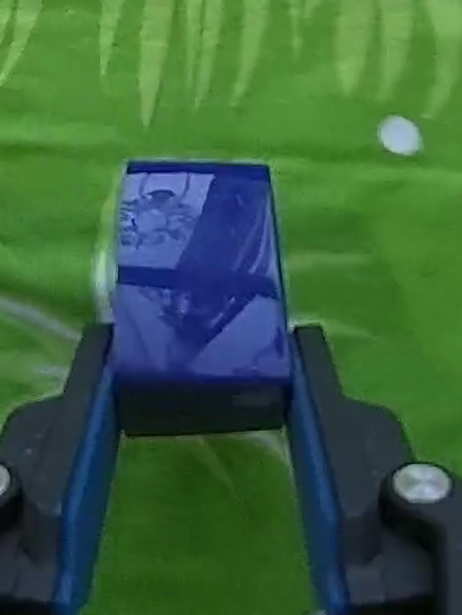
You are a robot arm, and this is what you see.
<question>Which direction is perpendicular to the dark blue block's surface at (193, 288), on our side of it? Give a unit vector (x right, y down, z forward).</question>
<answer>[-0.05, -0.42, -0.91]</answer>
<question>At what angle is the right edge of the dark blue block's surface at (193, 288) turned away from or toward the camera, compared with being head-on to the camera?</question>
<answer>6 degrees toward</answer>
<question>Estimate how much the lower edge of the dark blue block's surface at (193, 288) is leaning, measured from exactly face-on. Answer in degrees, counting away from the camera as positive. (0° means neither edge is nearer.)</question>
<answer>-26</answer>
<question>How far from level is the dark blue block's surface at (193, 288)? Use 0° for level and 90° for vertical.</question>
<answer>13 degrees</answer>
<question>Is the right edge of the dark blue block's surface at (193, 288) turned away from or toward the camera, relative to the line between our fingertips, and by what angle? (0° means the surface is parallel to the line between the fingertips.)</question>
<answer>5 degrees toward</answer>
